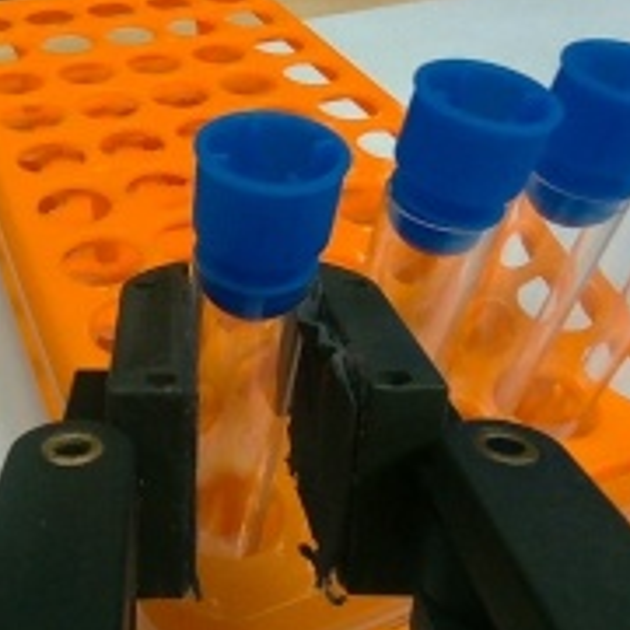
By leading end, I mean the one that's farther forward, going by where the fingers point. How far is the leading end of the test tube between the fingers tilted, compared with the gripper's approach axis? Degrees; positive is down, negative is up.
67

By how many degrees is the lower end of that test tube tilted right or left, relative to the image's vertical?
Left by 5 deg.

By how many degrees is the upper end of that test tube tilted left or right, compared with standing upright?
Left by 2 deg.

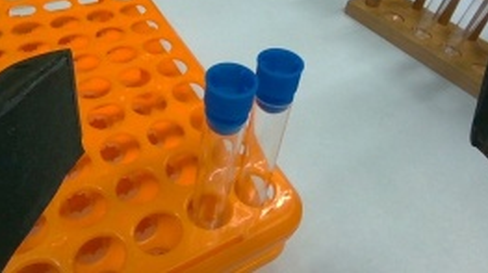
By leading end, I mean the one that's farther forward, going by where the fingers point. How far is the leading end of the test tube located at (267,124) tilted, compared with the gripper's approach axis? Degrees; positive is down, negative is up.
73

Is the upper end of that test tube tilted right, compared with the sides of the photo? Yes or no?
Yes.

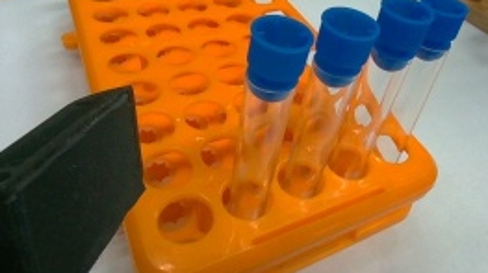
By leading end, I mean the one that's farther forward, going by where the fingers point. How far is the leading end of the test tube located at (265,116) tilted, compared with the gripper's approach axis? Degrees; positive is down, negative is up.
66

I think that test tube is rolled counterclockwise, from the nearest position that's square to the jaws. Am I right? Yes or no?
No.

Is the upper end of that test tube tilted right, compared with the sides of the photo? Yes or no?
Yes.

